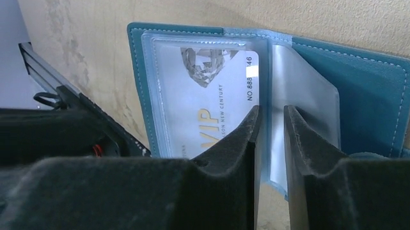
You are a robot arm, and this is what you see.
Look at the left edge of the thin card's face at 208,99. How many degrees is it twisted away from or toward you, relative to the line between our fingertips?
14 degrees away from me
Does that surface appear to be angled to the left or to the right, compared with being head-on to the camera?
to the left
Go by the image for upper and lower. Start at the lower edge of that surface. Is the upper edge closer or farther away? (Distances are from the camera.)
closer
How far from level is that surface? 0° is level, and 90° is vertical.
24 degrees
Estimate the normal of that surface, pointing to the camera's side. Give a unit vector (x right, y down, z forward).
x=-0.44, y=0.52, z=-0.73
